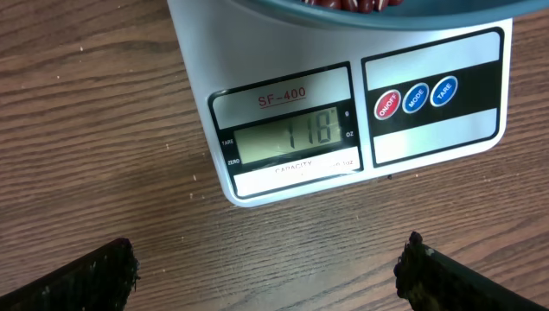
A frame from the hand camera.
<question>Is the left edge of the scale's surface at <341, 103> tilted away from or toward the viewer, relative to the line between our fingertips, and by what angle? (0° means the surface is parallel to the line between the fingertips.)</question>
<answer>4 deg toward.</answer>
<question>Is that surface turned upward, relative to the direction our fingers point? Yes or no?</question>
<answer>Yes.</answer>
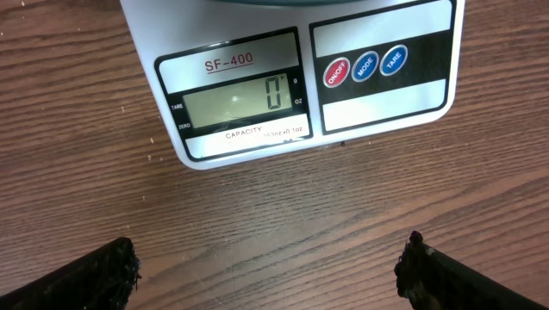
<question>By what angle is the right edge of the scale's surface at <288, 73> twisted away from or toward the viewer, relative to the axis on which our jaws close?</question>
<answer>4 deg away.</answer>
